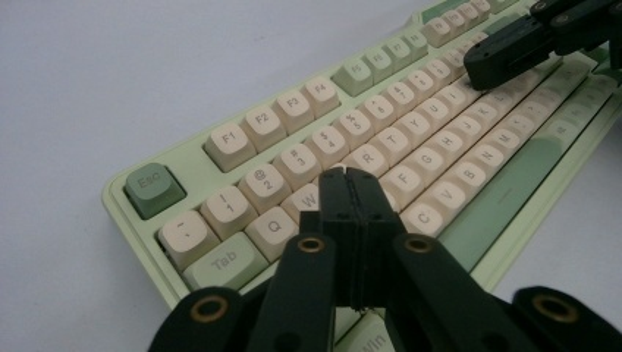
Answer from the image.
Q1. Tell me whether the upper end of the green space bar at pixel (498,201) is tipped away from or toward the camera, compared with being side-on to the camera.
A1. Away.

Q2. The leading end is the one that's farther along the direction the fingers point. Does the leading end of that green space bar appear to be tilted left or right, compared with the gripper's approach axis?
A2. Right.

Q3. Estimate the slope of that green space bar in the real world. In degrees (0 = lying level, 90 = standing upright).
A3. 0°.

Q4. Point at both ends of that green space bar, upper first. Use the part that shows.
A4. (552,139) and (451,257)

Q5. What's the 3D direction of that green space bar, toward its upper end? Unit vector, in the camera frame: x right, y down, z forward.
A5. (0.74, -0.52, 0.44)

